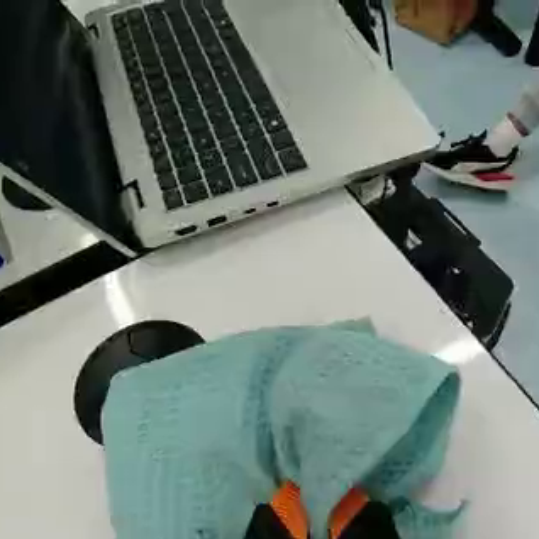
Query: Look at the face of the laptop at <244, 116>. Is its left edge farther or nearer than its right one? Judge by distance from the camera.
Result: Farther.
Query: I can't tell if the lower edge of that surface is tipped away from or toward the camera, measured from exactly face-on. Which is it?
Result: Toward the camera.
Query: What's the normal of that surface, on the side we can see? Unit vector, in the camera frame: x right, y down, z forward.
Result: x=-0.15, y=-0.66, z=-0.74
